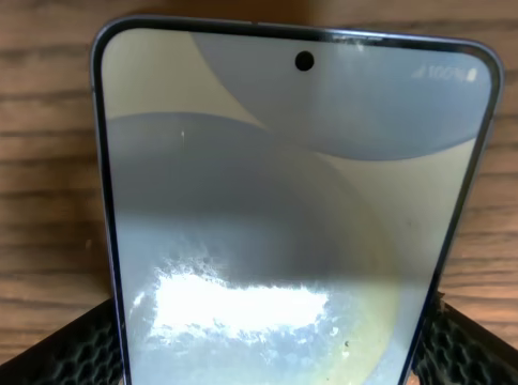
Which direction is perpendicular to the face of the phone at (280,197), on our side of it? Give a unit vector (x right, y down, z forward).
[0.05, 0.34, -0.94]

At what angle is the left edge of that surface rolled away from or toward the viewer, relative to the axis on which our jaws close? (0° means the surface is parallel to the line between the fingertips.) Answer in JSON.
{"direction": "toward", "degrees": 3}

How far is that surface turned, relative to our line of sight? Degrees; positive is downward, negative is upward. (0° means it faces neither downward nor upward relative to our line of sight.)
21

